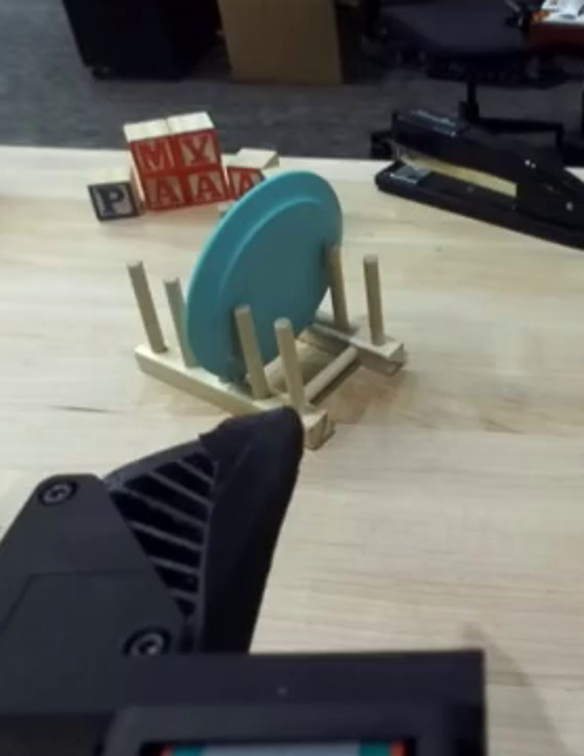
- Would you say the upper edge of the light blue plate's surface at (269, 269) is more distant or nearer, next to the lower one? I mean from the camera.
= nearer
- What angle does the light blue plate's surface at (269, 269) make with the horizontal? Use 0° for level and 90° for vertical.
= 84 degrees
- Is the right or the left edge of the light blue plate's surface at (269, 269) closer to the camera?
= the left edge
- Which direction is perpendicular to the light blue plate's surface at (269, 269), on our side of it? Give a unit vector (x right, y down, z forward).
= [0.73, 0.44, -0.52]
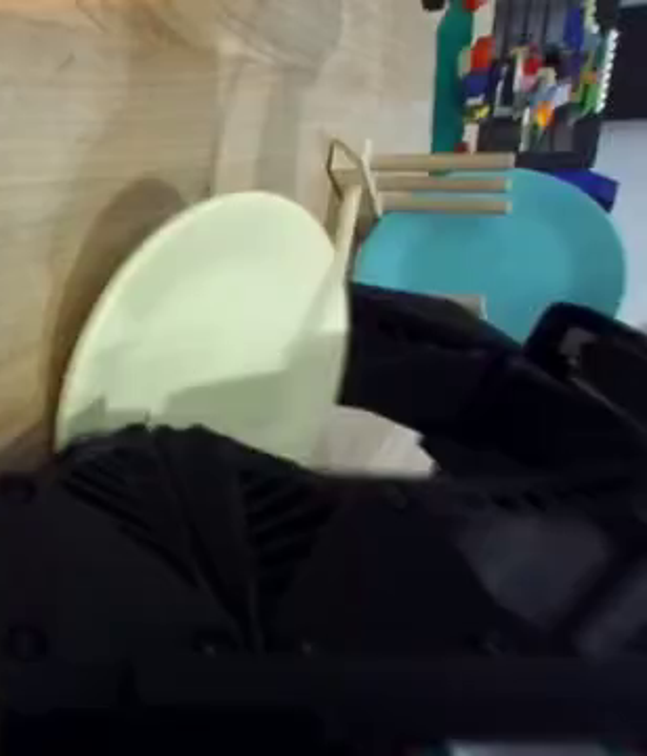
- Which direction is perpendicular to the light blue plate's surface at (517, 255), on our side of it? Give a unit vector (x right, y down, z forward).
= [-0.10, -0.05, -0.99]
